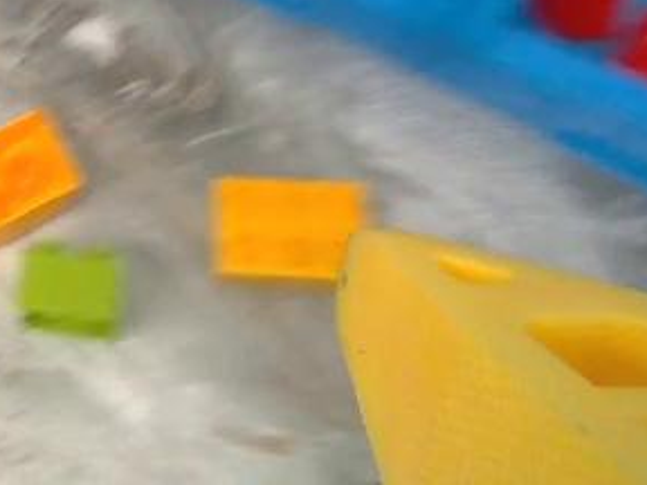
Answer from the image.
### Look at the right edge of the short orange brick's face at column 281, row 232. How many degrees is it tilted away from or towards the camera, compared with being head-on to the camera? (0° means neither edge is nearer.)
7 deg away

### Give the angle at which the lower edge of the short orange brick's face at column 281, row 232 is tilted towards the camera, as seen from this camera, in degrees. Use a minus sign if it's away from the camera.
15

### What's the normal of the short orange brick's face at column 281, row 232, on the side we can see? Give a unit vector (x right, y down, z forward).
(0.16, -0.24, -0.96)

